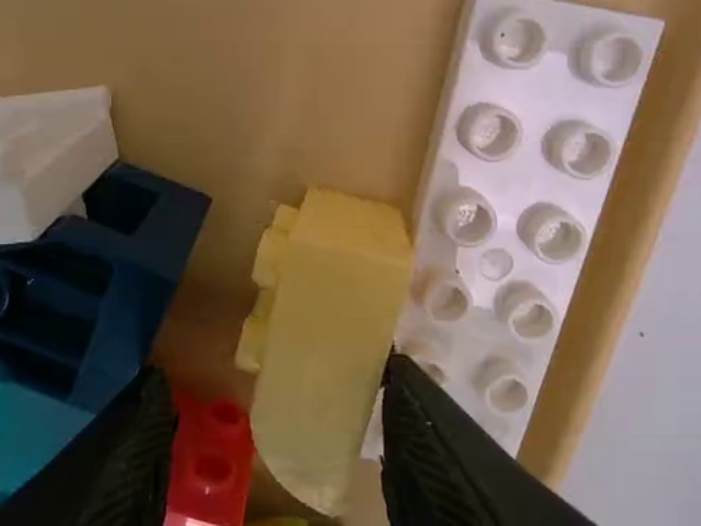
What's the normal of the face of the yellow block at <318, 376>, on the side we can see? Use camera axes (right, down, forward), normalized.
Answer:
[0.04, 0.35, -0.94]
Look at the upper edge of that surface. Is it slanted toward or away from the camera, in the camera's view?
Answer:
toward
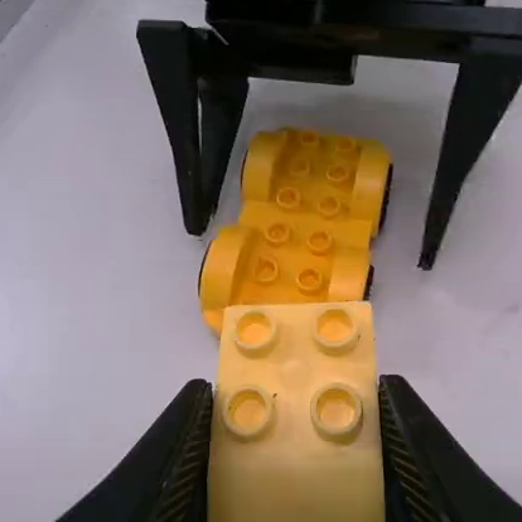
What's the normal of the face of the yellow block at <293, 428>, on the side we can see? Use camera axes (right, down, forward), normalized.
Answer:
[-0.13, -0.51, -0.85]
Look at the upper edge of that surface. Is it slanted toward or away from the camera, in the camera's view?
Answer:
away
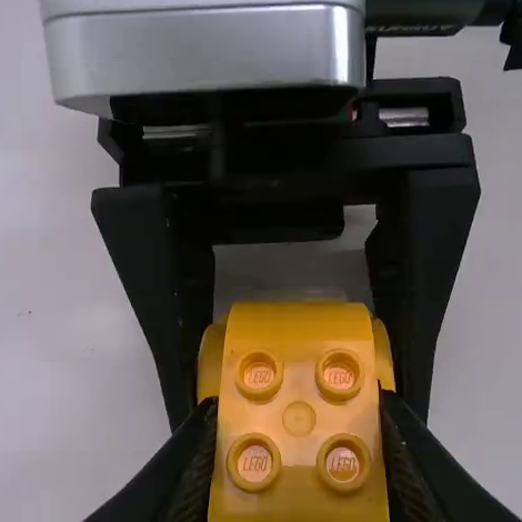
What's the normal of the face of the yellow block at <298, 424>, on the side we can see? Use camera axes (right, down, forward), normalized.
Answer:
[-0.07, -0.47, -0.88]
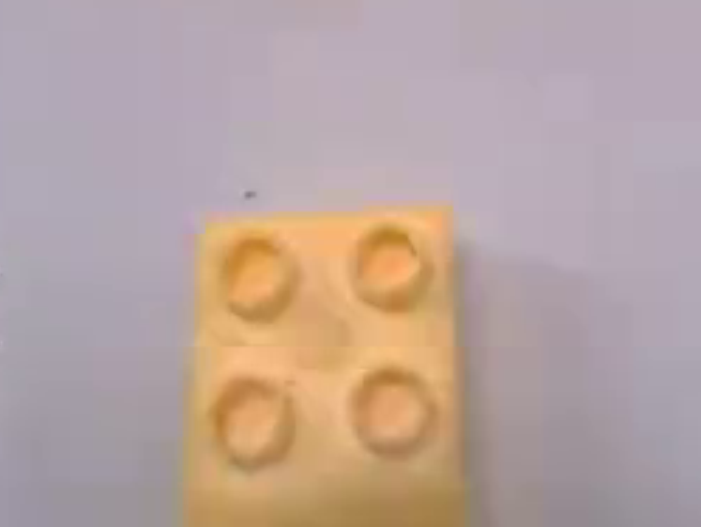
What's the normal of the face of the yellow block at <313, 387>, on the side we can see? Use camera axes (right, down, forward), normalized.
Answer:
[-0.06, -0.32, -0.95]
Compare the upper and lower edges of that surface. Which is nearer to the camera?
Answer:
lower
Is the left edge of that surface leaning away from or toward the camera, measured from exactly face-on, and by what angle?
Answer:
away by 5°
